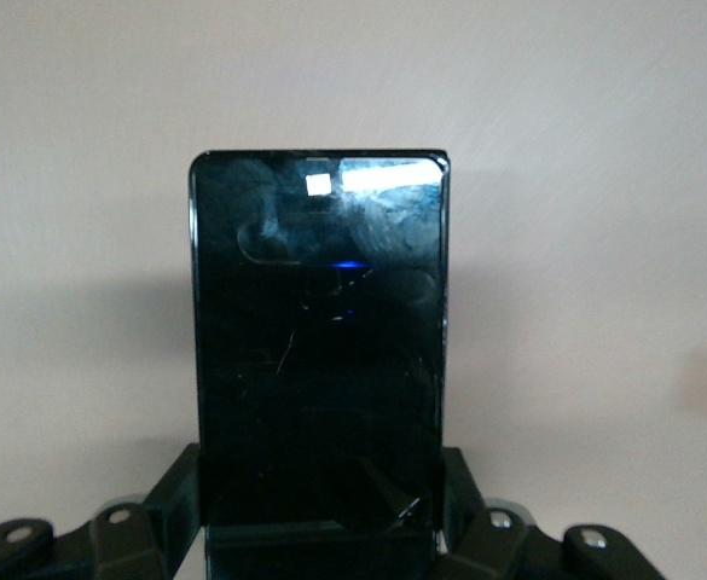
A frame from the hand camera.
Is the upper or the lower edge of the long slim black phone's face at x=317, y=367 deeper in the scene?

Lower

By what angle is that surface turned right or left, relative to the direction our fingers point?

3 deg right

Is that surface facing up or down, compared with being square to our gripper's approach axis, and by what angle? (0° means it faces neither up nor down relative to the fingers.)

1 deg down

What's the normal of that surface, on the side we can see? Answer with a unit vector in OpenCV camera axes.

x=0.04, y=0.12, z=-0.99

